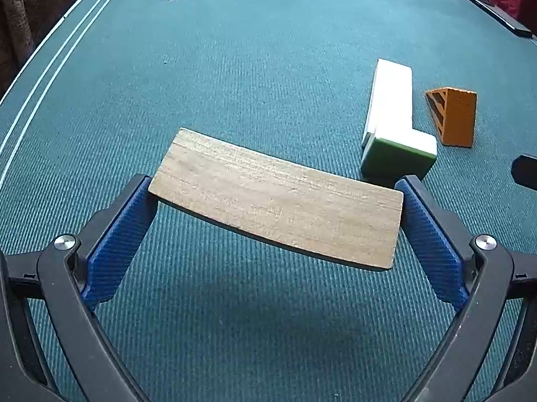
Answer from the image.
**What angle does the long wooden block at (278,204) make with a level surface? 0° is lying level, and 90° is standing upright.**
1 degree

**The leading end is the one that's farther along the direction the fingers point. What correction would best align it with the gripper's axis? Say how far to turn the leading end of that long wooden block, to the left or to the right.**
Turn it right by 73 degrees

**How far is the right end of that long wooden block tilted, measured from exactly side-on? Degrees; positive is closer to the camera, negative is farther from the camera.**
6

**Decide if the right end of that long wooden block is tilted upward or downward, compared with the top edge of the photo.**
Down

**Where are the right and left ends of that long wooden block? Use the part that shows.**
(400,236) and (160,159)

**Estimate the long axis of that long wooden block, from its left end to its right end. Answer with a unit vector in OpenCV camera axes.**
(0.94, 0.32, -0.12)

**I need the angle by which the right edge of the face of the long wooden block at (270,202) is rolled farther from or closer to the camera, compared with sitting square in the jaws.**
Closer by 1 degree

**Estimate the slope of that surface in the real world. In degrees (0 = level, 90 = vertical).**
12 degrees

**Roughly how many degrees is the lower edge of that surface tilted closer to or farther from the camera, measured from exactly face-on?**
Closer by 19 degrees

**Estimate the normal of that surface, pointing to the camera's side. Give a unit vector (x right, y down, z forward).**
(-0.01, -0.34, -0.94)

